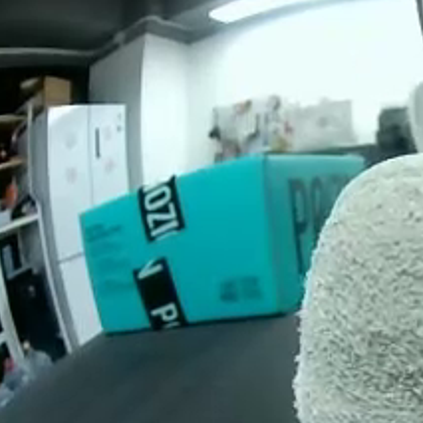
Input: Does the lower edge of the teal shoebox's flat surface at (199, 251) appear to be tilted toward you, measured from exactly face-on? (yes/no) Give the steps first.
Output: Normal (right, down, forward): x=-0.53, y=0.12, z=-0.84
Result: no
